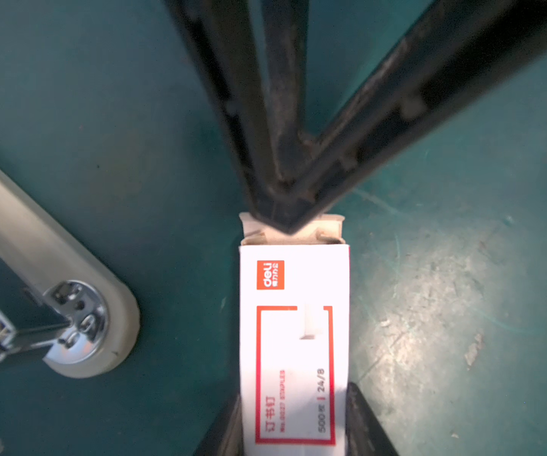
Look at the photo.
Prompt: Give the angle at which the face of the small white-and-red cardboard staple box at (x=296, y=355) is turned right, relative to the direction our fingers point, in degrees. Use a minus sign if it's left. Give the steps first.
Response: Normal (right, down, forward): [-0.10, -0.15, -0.98]
Fingers: [0.06, -0.41, 0.91]
Result: -3

